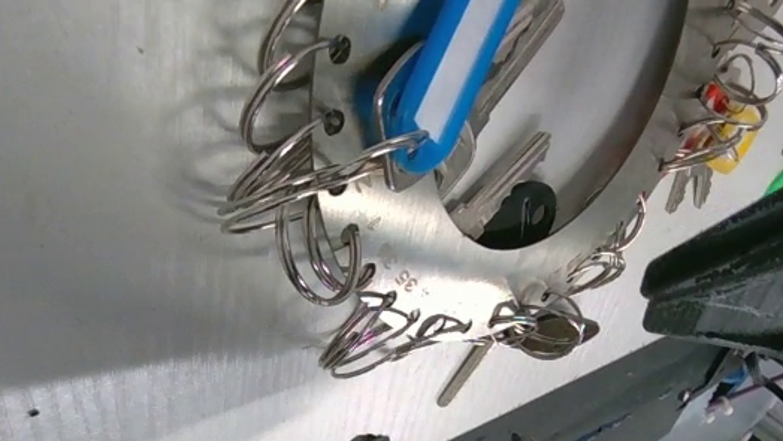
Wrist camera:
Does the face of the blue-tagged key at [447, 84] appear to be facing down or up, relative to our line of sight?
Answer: Down
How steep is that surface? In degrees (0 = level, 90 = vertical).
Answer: 16 deg
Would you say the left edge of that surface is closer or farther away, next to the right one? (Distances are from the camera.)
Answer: Closer
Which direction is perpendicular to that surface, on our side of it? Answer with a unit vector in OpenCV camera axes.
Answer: [0.49, 0.27, -0.83]
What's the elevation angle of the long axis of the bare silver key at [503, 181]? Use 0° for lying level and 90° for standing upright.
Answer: 3 deg
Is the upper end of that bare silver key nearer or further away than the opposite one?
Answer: Further away
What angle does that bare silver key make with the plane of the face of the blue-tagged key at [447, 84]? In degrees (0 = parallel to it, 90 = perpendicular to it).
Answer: 4 deg
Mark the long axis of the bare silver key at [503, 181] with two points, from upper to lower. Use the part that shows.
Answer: [548, 133] and [459, 228]
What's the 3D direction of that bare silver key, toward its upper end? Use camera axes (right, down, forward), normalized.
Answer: [0.68, -0.68, 0.27]
